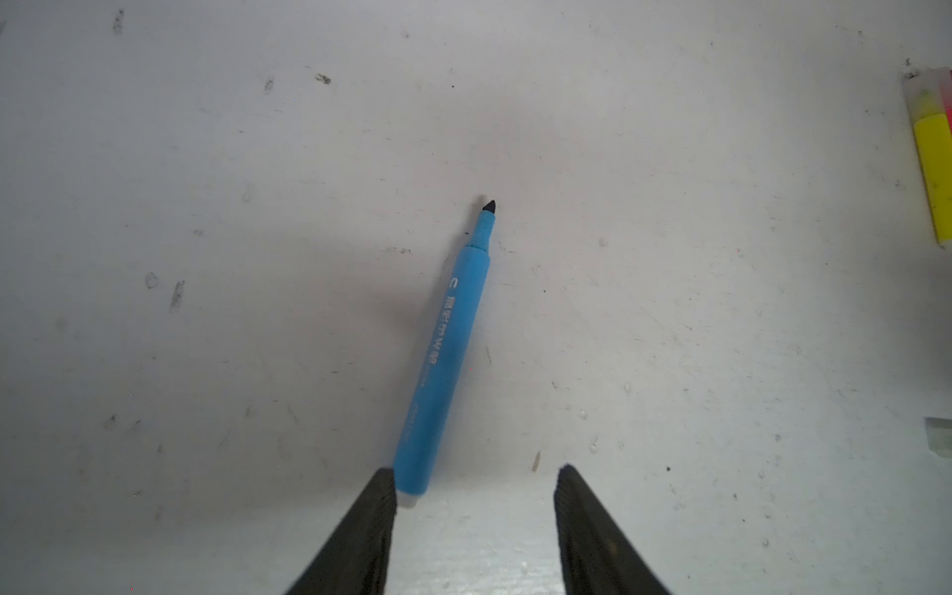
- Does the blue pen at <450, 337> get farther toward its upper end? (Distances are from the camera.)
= yes
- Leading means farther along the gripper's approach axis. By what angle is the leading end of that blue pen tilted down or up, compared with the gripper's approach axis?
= up by 47 degrees
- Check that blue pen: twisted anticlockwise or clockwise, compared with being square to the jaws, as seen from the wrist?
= clockwise
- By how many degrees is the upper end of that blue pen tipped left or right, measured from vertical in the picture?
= right by 17 degrees
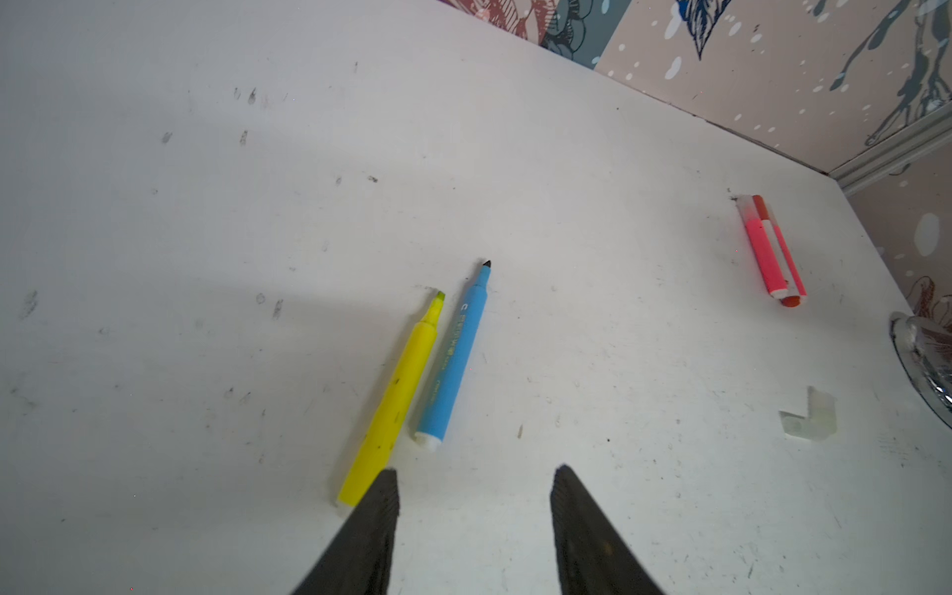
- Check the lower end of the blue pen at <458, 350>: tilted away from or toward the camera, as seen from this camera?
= toward the camera
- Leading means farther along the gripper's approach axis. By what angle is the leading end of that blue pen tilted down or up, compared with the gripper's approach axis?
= up by 31 degrees
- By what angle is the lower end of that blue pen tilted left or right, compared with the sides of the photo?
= left by 18 degrees
